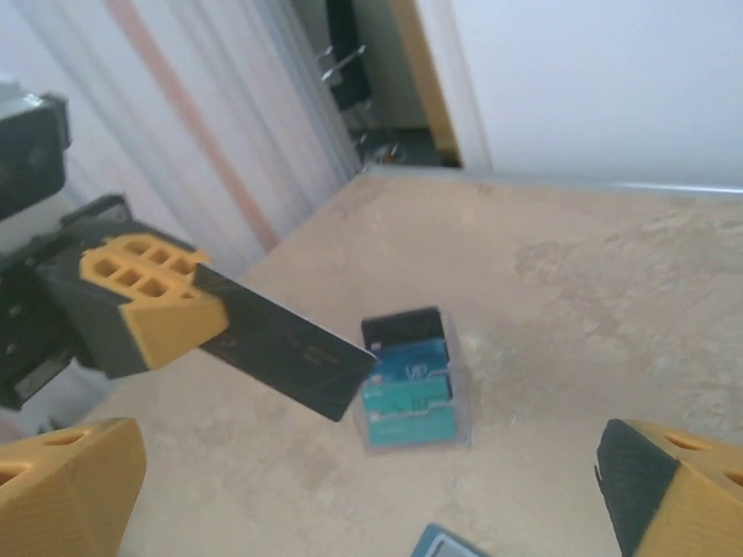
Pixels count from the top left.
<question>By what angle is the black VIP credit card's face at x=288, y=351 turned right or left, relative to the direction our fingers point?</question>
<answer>17° left</answer>
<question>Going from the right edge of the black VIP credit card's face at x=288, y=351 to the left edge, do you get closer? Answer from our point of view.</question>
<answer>no</answer>
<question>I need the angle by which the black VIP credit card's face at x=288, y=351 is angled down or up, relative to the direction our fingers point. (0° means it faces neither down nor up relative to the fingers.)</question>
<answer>1° down</answer>
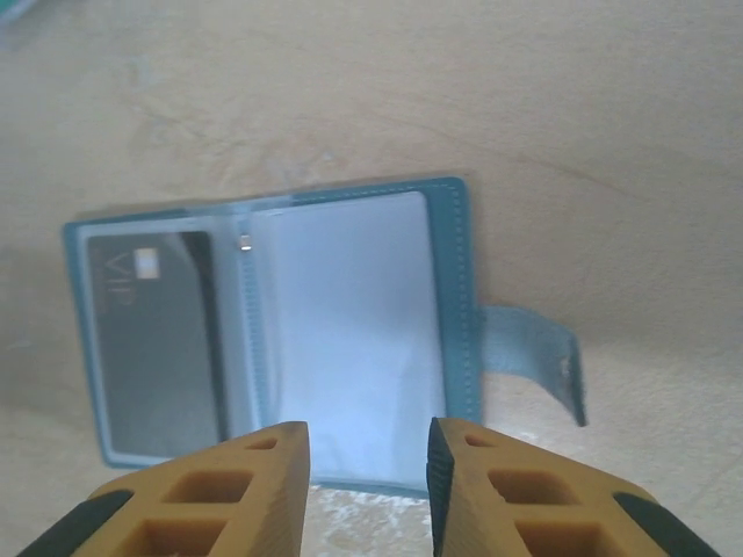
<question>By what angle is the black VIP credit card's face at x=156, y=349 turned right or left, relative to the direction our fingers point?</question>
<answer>16° left</answer>
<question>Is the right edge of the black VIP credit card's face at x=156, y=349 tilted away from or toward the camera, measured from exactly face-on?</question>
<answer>toward the camera</answer>
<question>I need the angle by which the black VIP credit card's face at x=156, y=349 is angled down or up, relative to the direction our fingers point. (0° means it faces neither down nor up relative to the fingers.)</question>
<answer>18° up</answer>
